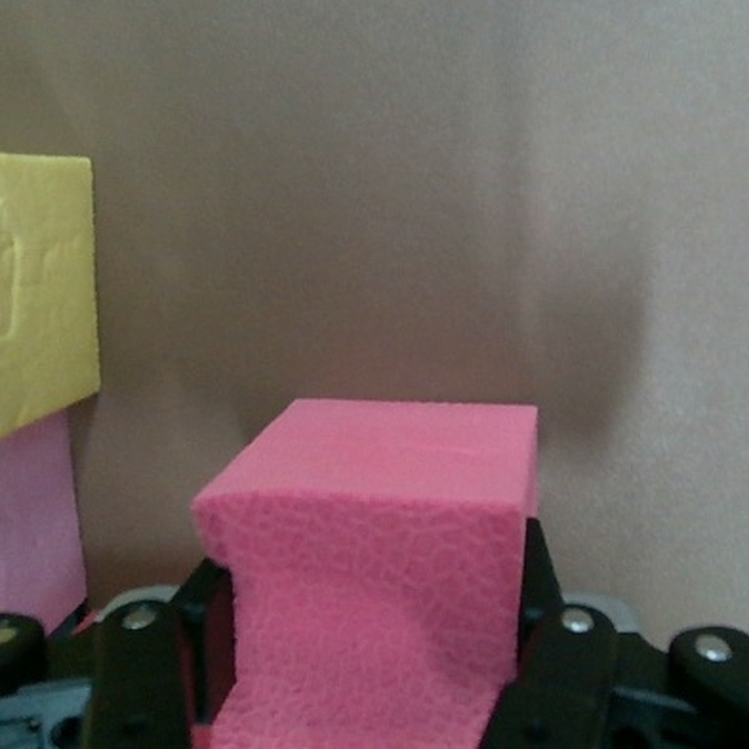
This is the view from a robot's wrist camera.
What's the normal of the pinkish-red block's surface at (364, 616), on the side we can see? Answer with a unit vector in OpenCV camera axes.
x=-0.21, y=0.31, z=-0.93

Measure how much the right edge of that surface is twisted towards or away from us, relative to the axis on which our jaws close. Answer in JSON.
{"direction": "towards", "degrees": 8}

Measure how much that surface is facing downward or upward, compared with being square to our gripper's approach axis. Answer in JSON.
{"direction": "down", "degrees": 7}

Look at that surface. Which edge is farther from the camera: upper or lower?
lower

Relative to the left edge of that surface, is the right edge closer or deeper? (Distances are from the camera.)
closer

